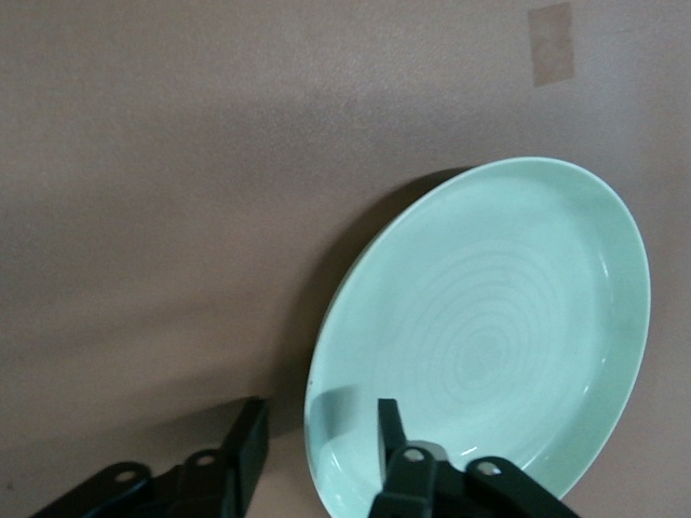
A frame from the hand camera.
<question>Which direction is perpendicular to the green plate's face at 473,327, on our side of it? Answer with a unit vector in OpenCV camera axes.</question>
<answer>(0.41, 0.24, -0.88)</answer>
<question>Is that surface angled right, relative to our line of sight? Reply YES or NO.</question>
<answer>YES</answer>
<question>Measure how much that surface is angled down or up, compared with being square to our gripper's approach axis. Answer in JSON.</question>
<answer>{"direction": "down", "degrees": 11}</answer>
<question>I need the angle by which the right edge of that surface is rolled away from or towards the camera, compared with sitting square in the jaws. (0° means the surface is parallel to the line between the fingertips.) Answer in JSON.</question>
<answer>{"direction": "away", "degrees": 25}</answer>
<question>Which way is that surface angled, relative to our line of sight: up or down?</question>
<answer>down</answer>
